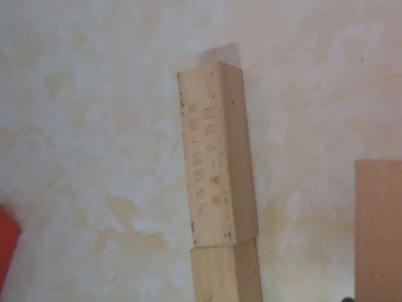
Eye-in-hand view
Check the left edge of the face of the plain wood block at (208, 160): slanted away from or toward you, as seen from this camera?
Away
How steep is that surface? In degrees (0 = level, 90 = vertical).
1 deg
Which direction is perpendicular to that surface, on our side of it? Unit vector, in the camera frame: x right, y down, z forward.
[-0.73, 0.00, -0.68]
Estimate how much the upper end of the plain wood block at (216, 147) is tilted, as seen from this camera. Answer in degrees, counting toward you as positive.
-6
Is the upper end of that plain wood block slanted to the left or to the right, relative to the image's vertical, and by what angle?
5 deg left
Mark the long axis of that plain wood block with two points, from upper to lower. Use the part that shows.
(207, 44) and (225, 246)
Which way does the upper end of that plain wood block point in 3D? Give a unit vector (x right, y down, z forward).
[-0.08, -0.99, 0.09]
